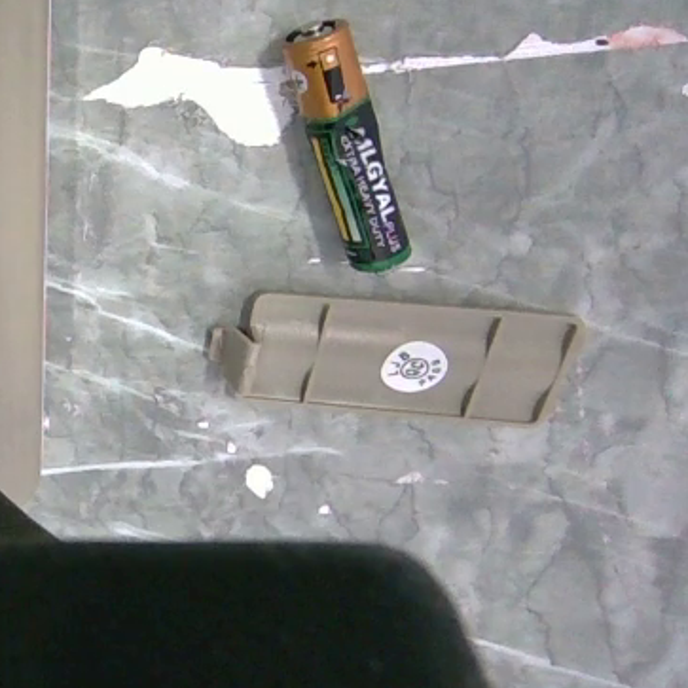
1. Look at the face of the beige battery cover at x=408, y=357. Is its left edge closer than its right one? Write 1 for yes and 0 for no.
1
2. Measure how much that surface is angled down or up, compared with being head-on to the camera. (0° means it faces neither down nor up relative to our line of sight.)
33 degrees down.
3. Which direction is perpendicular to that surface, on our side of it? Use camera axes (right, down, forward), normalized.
(0.26, 0.51, -0.82)
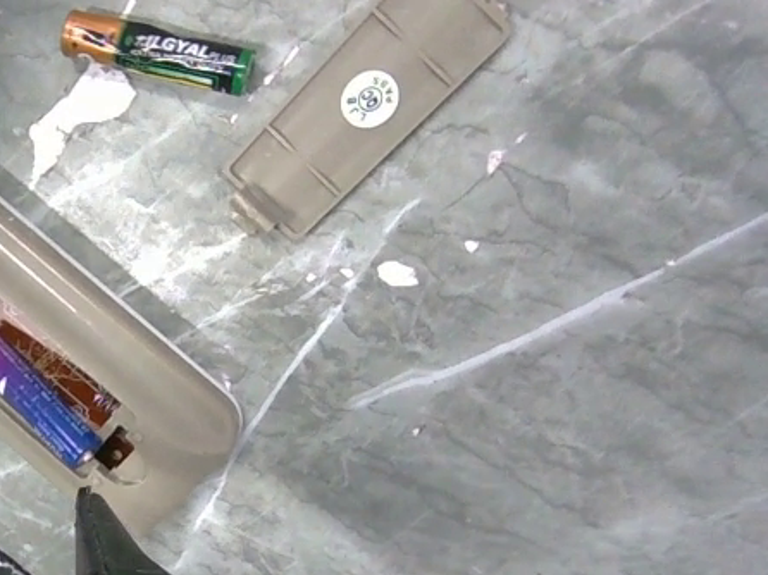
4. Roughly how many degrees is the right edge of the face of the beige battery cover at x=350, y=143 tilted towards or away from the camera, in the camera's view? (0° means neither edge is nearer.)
2 degrees away from the camera.
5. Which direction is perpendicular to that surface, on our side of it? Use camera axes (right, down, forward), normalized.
(0.07, 0.18, -0.98)
